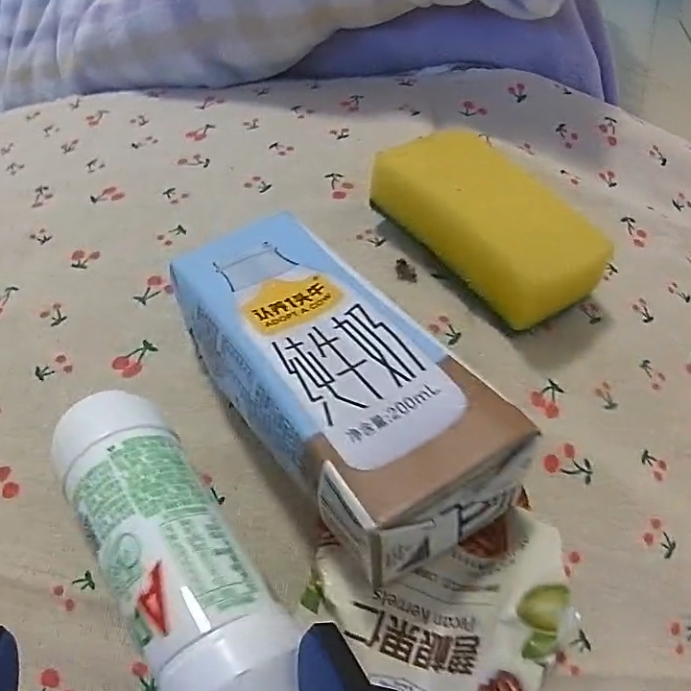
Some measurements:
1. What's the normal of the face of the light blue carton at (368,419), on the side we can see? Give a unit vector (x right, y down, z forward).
(-0.11, -0.70, -0.71)
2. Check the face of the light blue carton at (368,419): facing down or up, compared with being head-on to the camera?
up
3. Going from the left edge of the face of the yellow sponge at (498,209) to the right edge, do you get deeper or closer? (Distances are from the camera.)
deeper
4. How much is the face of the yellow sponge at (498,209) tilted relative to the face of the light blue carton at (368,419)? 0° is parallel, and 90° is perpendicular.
14°
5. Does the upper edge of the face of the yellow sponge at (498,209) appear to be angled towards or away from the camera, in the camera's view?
away from the camera
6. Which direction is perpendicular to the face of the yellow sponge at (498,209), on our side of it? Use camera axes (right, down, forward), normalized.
(0.10, -0.61, -0.79)
